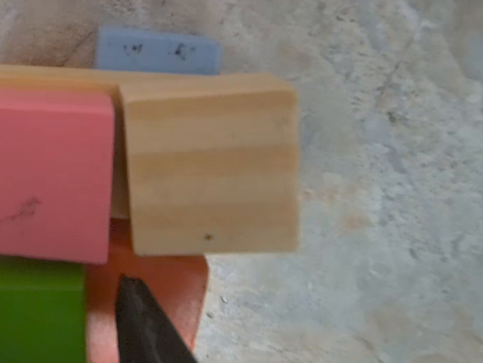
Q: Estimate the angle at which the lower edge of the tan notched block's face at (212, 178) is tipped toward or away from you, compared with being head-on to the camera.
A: away from me by 23°
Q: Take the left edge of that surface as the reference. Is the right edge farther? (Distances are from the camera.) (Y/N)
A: Y
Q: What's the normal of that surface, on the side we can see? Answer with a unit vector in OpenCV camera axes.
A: [0.30, 0.37, -0.88]
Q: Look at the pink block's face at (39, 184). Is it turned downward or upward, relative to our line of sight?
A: downward
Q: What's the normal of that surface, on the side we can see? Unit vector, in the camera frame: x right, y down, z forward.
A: [0.30, 0.35, -0.89]
